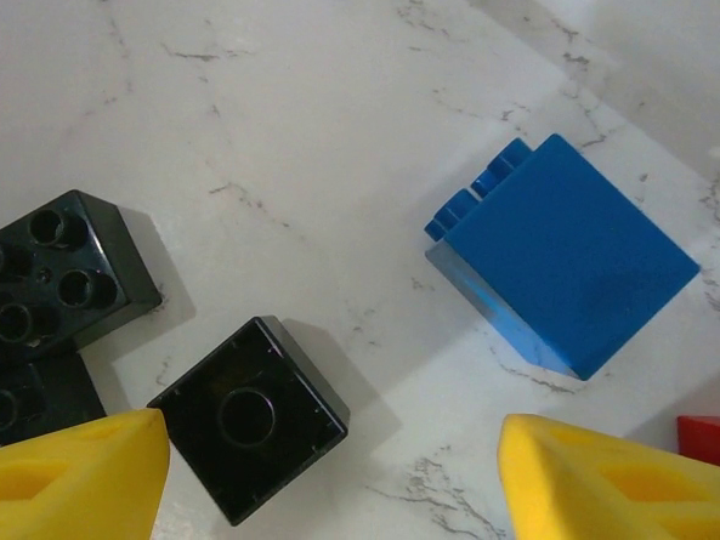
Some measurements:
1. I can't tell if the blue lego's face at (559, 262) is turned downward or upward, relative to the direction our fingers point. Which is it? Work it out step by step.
Normal (right, down, forward): (-0.02, -0.09, -1.00)
Fingers: (-0.04, -0.45, 0.89)
Result: Up
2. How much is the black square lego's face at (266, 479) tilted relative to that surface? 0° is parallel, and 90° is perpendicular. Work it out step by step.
Normal (right, down, forward): (0.02, -0.06, -1.00)
Other normal: (-0.02, -0.09, -1.00)
Result: 3°
